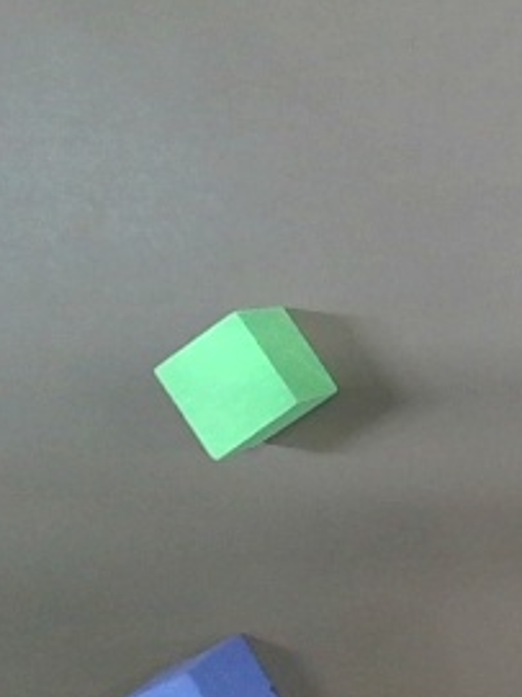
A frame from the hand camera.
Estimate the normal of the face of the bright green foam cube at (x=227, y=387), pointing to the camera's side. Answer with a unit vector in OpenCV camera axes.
(-0.47, 0.09, -0.88)
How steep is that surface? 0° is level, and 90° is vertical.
2°
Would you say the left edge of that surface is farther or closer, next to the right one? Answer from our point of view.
Farther
